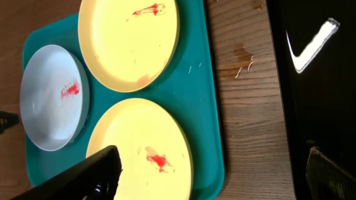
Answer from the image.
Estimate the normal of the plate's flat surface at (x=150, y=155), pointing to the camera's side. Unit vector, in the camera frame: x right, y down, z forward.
x=-0.58, y=0.04, z=-0.81
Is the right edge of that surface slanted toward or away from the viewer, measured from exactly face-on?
toward
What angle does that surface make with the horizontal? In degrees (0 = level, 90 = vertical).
2 degrees
